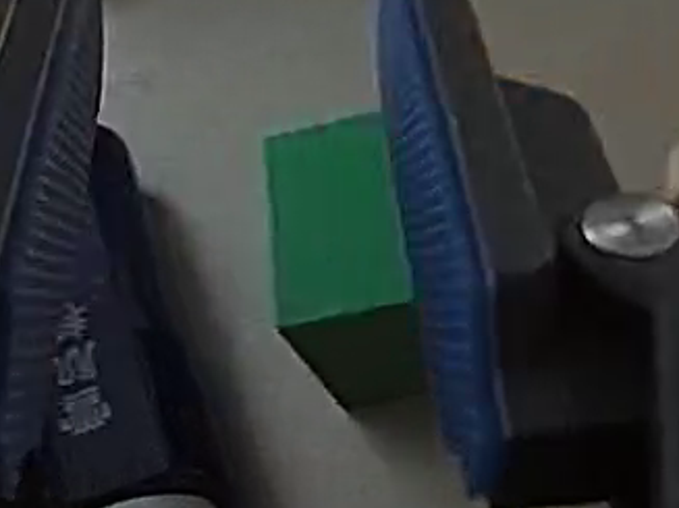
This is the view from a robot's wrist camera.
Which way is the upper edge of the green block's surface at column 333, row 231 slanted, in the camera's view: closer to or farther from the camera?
Farther.

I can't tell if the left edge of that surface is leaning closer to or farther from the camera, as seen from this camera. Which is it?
Farther.

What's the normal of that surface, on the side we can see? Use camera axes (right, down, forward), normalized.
x=-0.21, y=-0.45, z=-0.87

